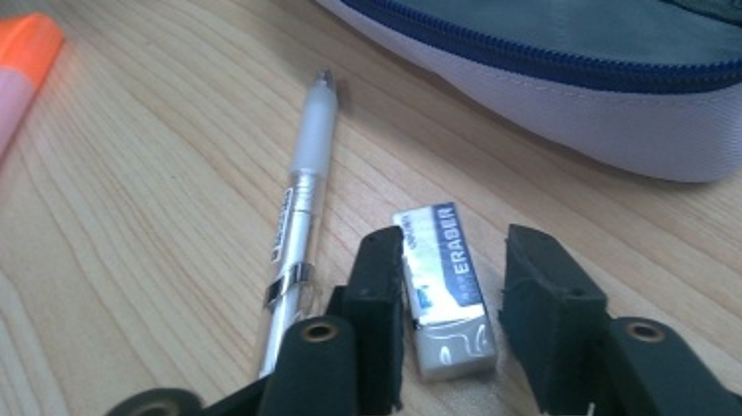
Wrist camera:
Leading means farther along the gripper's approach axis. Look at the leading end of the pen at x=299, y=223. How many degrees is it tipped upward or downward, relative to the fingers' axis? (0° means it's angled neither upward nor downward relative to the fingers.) Up by 40 degrees
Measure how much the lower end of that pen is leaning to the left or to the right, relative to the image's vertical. Left by 10 degrees
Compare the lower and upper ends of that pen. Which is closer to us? Lower
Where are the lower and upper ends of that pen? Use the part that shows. x=271, y=378 and x=328, y=70
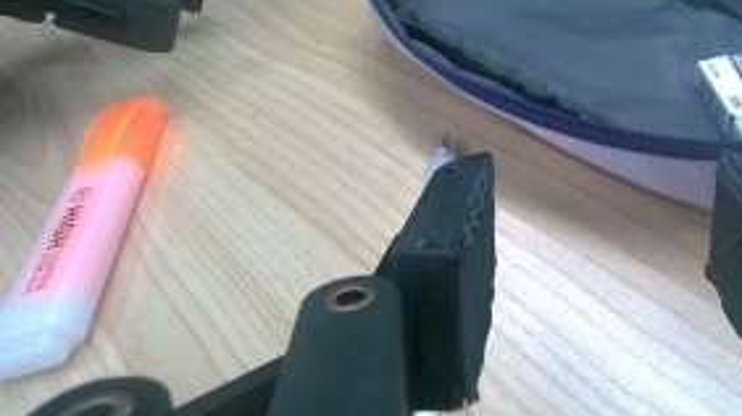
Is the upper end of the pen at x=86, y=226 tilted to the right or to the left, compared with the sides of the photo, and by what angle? Right by 21 degrees
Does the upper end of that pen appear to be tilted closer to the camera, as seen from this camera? No
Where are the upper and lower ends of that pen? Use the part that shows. x=137, y=93 and x=26, y=378
